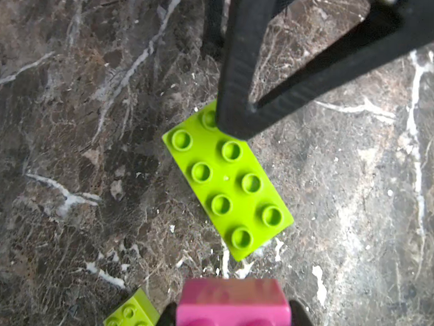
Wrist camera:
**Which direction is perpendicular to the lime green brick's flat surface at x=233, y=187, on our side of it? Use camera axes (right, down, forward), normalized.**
x=-0.01, y=0.02, z=-1.00

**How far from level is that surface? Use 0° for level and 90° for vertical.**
4°

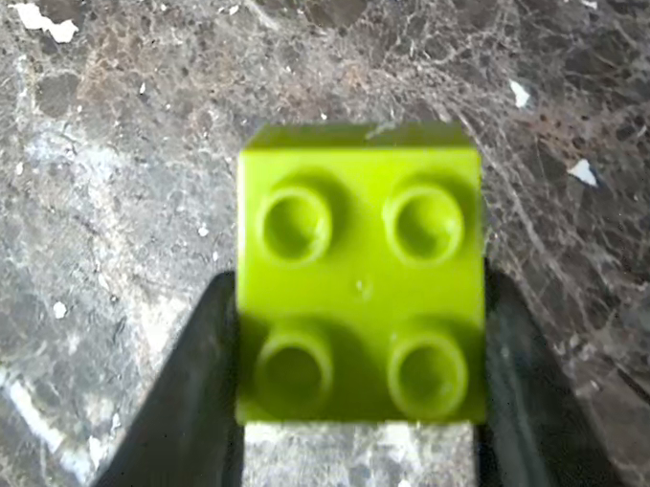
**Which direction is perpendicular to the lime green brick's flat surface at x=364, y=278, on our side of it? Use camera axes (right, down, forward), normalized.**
x=-0.08, y=0.21, z=-0.97

